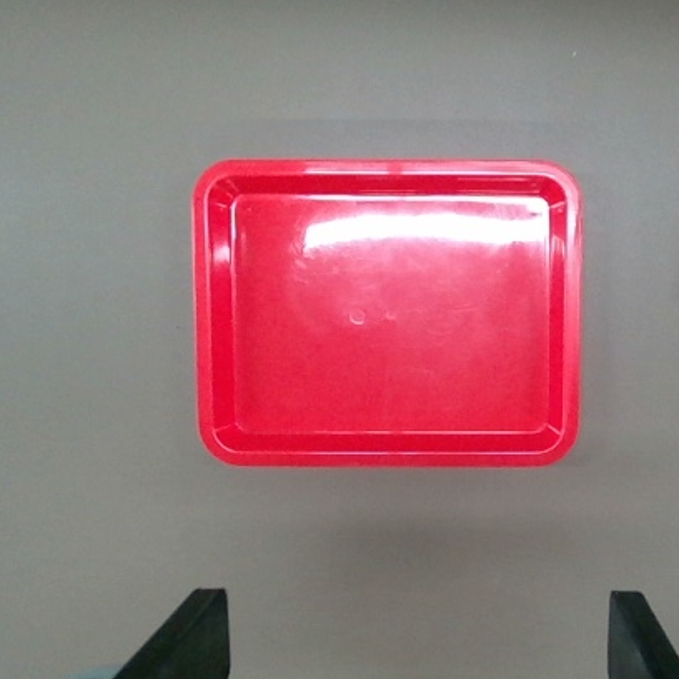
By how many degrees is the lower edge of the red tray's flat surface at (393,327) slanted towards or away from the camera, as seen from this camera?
1 deg away

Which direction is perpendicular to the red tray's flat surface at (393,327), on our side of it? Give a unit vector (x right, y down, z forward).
[-0.17, 0.04, -0.98]

